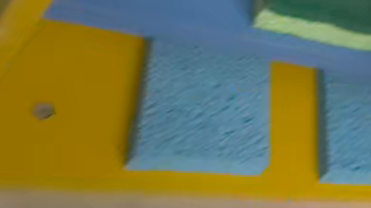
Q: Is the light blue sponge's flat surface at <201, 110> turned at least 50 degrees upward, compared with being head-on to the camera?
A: no
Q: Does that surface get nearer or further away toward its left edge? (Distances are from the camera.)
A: nearer
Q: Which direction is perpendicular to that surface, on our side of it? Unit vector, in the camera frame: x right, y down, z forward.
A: [0.34, -0.48, -0.81]
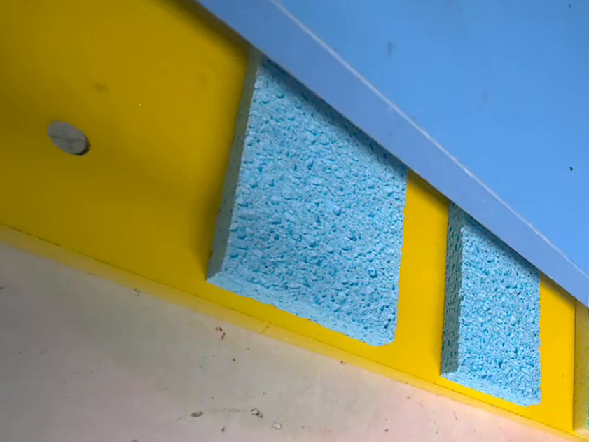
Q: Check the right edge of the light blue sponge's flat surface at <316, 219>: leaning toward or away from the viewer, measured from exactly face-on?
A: away from the viewer
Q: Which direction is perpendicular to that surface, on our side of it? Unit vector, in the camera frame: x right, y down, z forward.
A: [0.47, -0.39, -0.79]
